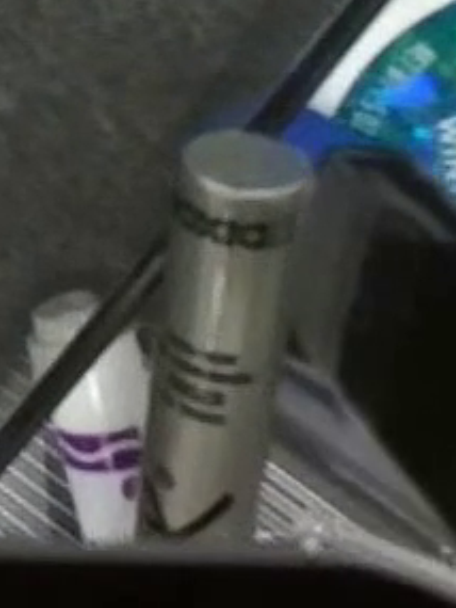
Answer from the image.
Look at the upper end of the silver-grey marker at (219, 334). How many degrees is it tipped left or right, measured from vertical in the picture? right by 7 degrees
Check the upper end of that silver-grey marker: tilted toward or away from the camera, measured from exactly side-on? toward
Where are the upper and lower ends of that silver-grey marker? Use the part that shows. (243, 131) and (194, 545)
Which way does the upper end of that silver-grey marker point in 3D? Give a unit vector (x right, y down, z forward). (0.11, -0.79, -0.60)
